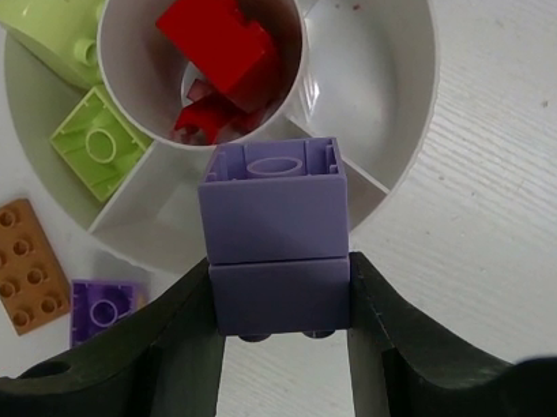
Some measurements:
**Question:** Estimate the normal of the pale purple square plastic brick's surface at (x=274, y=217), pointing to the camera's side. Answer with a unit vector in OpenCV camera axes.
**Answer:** (-0.05, 0.40, -0.92)

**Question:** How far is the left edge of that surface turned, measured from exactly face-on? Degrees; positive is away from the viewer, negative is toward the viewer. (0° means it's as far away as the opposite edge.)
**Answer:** 4

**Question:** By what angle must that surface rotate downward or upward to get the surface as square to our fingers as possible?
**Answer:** Turn it 28 degrees down

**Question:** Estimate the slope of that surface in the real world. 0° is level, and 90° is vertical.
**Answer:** 20 degrees

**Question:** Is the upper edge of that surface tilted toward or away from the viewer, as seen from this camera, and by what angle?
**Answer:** 24 degrees toward

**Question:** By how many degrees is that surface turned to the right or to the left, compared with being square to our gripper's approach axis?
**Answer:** 0 degrees

